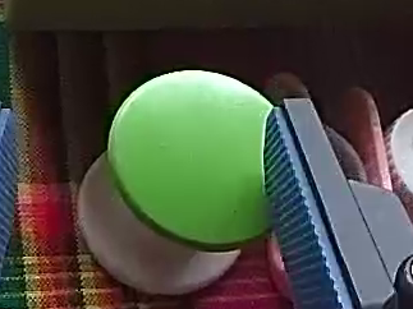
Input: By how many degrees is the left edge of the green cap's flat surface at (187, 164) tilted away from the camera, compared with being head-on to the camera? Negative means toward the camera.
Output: -17
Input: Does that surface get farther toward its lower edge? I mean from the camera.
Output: no
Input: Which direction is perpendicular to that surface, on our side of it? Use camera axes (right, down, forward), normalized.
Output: x=0.28, y=-0.40, z=-0.87
